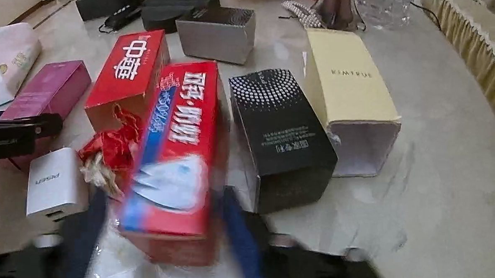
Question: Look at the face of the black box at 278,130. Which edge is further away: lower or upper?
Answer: The upper edge.

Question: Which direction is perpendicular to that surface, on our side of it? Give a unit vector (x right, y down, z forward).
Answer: [0.02, -0.65, -0.76]

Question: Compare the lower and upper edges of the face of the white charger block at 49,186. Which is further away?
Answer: The upper edge.

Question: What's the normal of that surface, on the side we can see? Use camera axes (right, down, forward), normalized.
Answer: [0.00, -0.63, -0.78]

